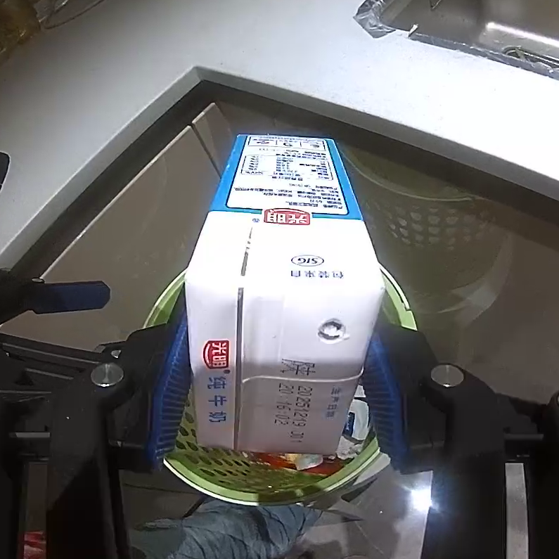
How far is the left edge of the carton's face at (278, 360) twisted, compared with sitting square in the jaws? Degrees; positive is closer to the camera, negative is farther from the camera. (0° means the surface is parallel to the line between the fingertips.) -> -2
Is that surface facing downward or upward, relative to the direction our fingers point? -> Down.
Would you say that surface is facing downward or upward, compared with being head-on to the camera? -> Down.
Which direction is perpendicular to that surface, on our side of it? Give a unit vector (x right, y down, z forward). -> x=-0.02, y=0.58, z=-0.82
